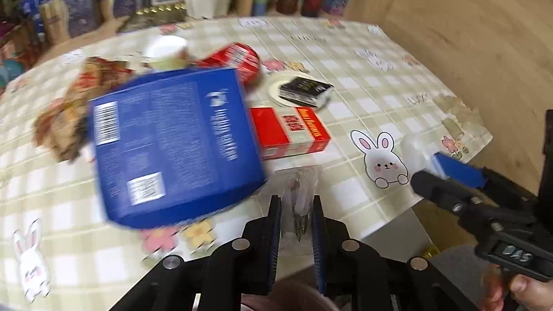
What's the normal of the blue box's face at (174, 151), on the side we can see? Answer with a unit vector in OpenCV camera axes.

[0.28, -0.19, -0.94]

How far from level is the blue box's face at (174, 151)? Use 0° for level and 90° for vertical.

26 degrees.

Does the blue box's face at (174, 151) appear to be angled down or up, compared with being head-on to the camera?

Up.

